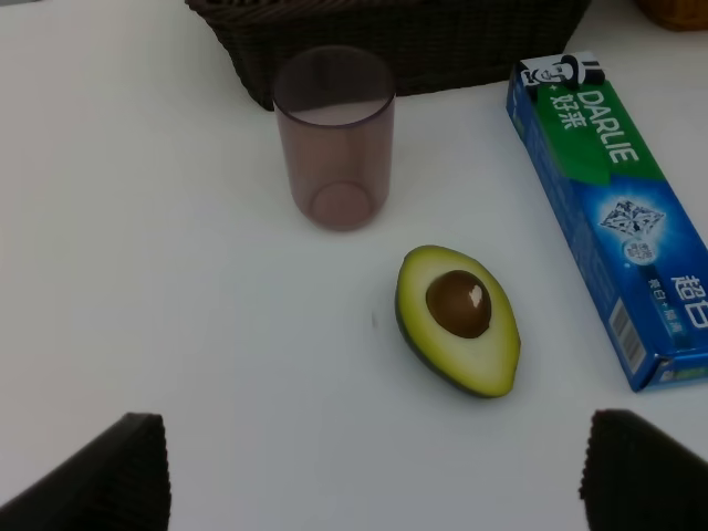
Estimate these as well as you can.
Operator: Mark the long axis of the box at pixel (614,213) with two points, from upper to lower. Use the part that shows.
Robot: (545,49) and (687,384)
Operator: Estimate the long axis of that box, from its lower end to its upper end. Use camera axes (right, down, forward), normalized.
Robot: (-0.11, -0.83, 0.55)
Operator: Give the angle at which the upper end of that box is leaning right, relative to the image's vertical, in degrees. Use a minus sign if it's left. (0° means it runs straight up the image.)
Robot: -23
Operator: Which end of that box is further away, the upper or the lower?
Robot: The upper end.
